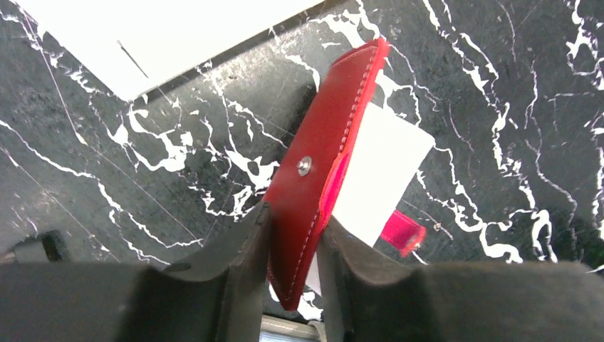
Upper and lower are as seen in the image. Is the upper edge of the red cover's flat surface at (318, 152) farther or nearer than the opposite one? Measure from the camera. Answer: Farther.
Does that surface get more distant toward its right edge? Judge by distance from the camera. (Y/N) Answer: N
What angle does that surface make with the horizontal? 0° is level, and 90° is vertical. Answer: 83°.
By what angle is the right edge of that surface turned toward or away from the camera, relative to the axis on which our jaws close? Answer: Toward the camera by 55°.
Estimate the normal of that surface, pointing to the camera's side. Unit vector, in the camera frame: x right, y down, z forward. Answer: [-0.81, -0.39, -0.44]
